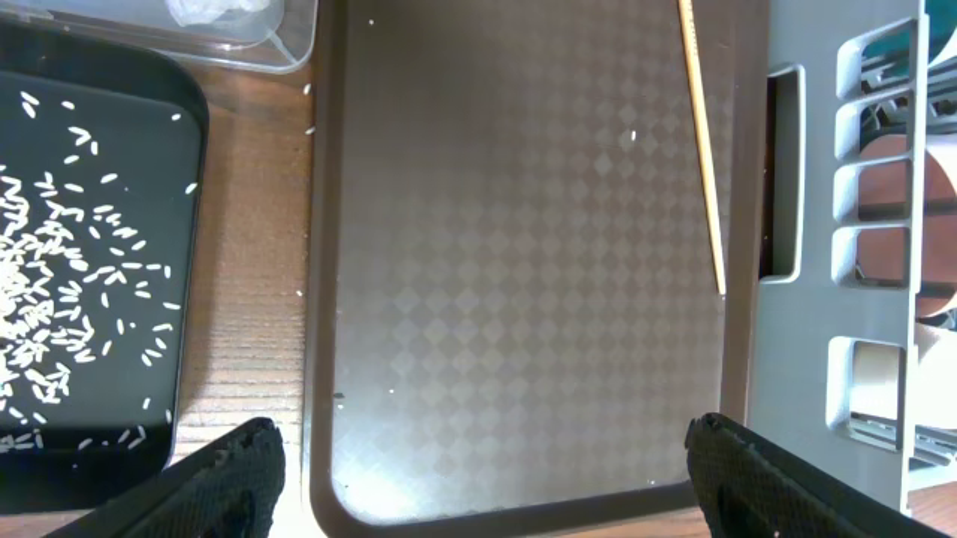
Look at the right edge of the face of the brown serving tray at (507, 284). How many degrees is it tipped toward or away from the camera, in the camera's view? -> 23° away
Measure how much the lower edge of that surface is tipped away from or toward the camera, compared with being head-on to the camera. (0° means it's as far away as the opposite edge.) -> 3° away
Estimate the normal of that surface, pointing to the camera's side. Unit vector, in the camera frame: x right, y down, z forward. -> x=0.33, y=0.02, z=-0.94
